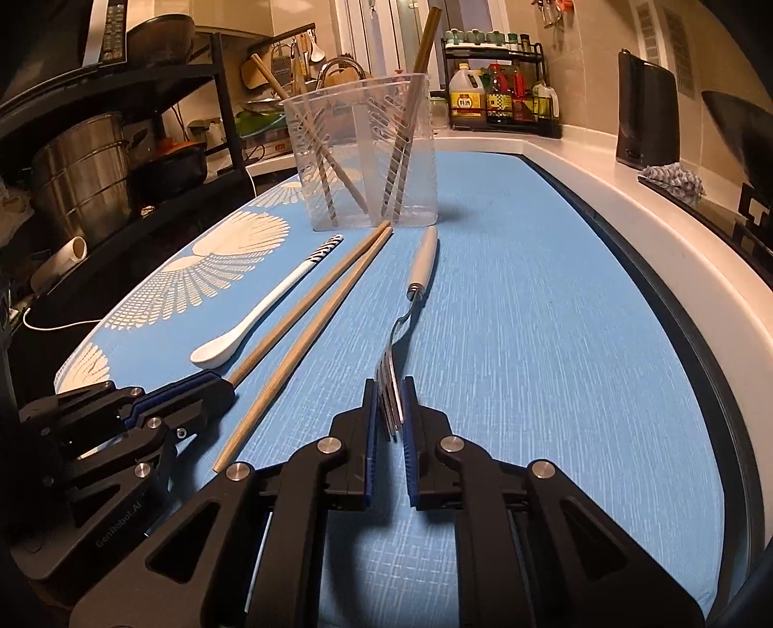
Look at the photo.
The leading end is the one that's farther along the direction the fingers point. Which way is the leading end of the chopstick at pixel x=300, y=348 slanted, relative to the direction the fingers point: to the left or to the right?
Right.

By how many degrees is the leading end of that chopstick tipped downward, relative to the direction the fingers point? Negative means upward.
-25

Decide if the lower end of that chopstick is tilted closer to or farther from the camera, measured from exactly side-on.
Closer.

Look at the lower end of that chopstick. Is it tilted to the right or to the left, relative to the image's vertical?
Left.

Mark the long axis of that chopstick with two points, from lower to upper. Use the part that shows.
x=216, y=473 and x=392, y=228

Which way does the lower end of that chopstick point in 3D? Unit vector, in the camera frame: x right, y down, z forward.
[-0.31, 0.60, -0.73]

